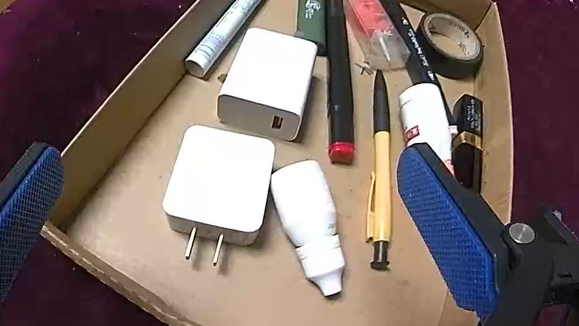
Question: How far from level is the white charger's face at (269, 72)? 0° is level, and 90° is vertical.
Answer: 1°.

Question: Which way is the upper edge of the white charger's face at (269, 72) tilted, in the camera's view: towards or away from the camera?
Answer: Away from the camera.

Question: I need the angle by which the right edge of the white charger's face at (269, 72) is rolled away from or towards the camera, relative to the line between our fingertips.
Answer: Away from the camera by 3°.

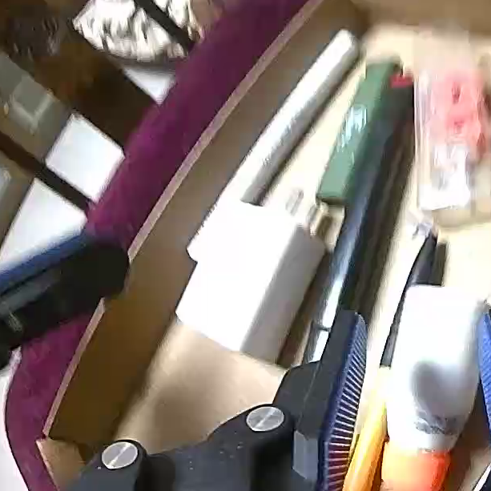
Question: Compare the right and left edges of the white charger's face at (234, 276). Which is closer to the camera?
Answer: The right edge.

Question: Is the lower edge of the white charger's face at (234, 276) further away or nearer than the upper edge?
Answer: Nearer.

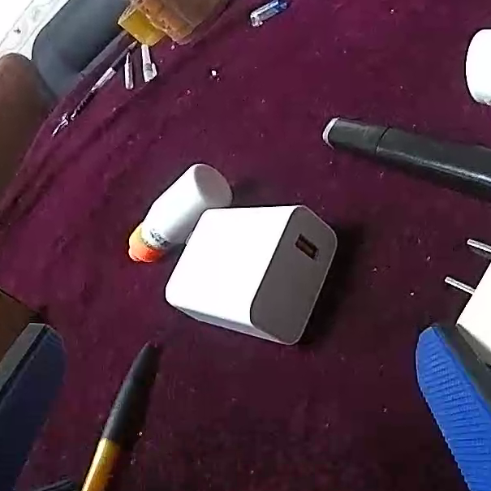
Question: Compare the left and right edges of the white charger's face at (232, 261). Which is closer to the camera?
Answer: The right edge.

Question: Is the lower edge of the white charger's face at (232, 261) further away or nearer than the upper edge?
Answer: Nearer.

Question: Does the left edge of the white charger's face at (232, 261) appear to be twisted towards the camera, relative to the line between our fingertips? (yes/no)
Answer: No.

